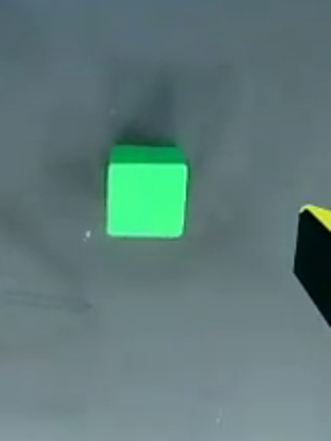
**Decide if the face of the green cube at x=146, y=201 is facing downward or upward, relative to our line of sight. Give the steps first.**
Normal (right, down, forward): [0.07, 0.36, -0.93]
Result: downward

